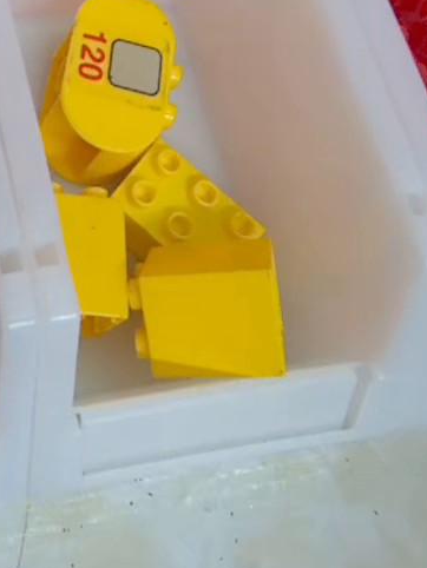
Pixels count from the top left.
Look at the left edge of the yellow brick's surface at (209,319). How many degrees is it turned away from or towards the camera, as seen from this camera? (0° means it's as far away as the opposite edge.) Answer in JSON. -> {"direction": "away", "degrees": 4}
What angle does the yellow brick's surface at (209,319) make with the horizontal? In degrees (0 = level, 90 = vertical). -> 42 degrees
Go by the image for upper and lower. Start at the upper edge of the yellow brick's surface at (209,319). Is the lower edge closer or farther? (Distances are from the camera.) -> Farther
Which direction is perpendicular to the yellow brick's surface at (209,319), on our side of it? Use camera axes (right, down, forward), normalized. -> x=-0.06, y=0.26, z=-0.96
